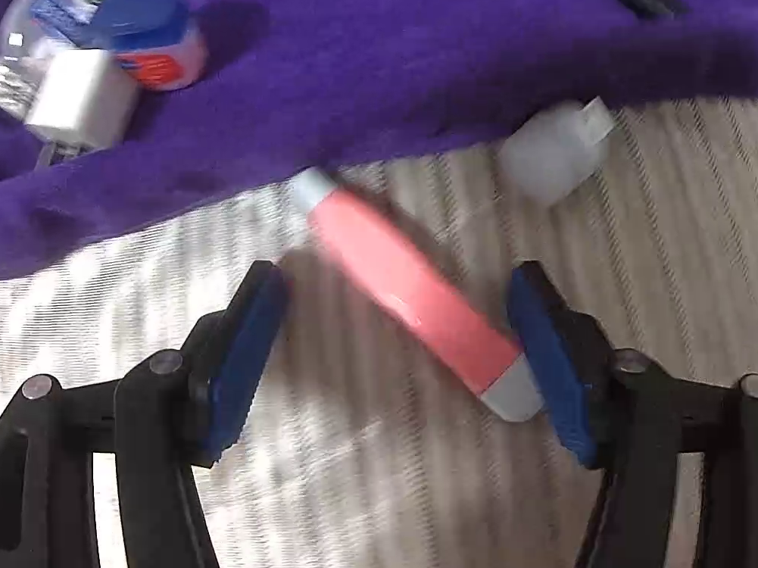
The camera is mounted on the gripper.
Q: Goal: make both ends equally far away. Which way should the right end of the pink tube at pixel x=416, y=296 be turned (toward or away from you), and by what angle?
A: Turn it away from me by 3 deg
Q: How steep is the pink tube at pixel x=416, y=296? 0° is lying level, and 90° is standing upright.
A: 0 deg
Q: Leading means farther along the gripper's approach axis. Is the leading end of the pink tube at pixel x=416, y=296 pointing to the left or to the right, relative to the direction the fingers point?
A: To the left
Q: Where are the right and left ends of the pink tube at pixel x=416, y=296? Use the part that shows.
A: x=539, y=410 and x=297, y=175
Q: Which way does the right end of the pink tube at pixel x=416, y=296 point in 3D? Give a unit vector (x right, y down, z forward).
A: (0.69, 0.71, -0.12)
